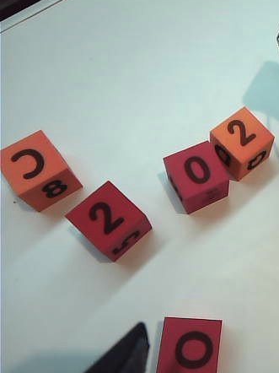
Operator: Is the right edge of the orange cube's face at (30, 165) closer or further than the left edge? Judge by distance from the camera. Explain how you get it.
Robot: Normal (right, down, forward): (-0.14, -0.34, -0.93)
Result: Closer.
